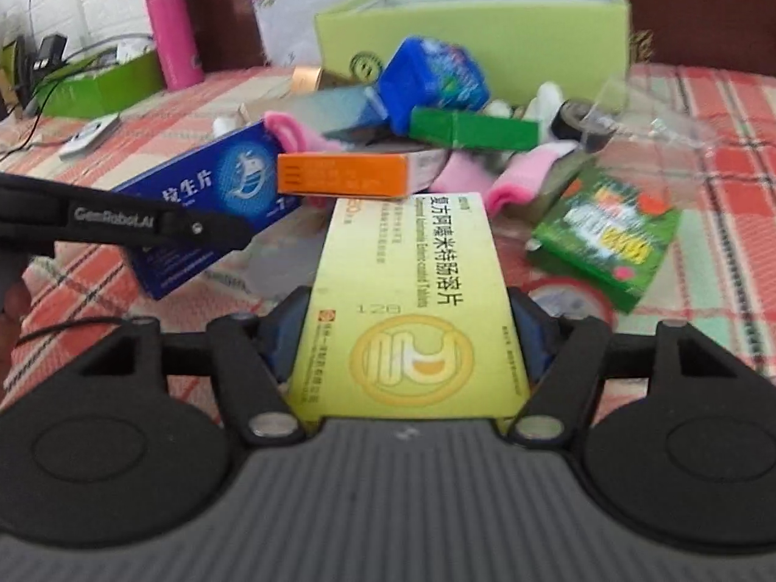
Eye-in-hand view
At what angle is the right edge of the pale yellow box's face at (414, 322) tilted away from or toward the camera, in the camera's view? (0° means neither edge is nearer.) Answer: Toward the camera by 1°.
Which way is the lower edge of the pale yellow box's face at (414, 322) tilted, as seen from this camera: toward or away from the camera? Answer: Toward the camera.
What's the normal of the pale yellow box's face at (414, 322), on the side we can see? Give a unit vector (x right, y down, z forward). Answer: x=-0.05, y=-0.71, z=-0.70
